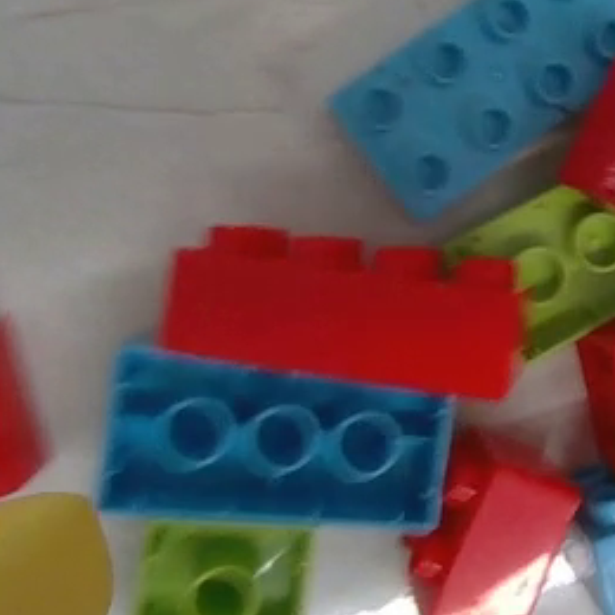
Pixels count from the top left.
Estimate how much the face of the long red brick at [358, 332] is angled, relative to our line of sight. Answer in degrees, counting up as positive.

-3

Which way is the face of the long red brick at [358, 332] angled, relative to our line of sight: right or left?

left

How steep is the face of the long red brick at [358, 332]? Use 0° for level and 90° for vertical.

18°

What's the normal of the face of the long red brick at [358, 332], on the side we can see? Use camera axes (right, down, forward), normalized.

[-0.30, 0.03, -0.95]

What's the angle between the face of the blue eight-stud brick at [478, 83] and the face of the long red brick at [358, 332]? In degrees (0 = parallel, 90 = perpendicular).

16°

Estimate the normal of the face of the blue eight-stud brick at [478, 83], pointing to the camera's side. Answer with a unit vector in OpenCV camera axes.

[-0.03, 0.09, -1.00]

